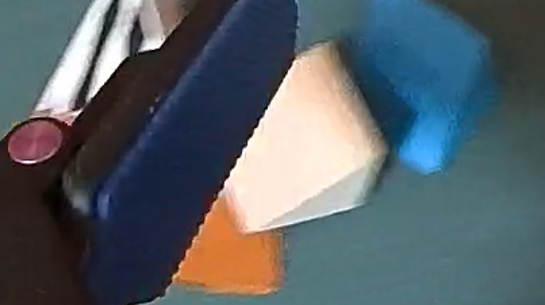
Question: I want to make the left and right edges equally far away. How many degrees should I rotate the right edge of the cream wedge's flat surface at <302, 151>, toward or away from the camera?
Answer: turn it 34 degrees away from the camera

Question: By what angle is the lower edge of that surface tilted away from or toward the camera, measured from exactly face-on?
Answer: 7 degrees toward

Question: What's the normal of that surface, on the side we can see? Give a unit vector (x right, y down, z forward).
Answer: (-0.58, -0.11, -0.81)

